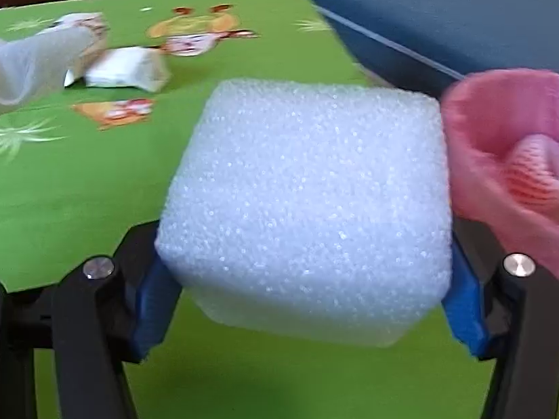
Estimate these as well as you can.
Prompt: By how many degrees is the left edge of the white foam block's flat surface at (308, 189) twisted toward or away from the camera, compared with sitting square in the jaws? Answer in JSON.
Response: {"direction": "away", "degrees": 2}

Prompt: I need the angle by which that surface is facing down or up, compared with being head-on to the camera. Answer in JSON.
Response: {"direction": "up", "degrees": 29}

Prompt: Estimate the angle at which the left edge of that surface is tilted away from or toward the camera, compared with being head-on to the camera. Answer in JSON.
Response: {"direction": "away", "degrees": 2}

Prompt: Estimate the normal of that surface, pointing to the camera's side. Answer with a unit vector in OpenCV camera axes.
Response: x=-0.09, y=-0.44, z=-0.89

